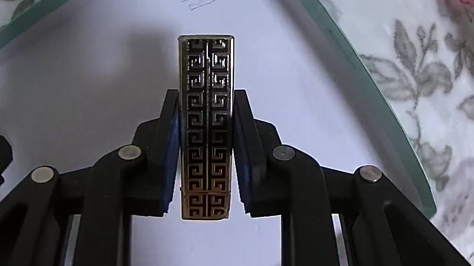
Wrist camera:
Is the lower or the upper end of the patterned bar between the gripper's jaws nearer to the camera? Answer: Upper
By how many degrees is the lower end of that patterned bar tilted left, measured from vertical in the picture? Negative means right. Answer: 2
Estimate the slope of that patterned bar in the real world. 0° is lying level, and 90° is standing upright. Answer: 13 degrees
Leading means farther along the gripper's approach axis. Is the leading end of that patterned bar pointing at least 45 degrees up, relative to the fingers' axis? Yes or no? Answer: Yes
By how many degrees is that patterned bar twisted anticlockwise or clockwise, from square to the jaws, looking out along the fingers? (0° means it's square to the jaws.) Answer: Clockwise by 2 degrees
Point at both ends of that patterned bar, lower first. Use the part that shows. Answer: [204, 220] and [210, 35]
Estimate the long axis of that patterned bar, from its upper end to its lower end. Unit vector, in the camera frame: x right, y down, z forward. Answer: x=-0.04, y=0.97, z=0.26
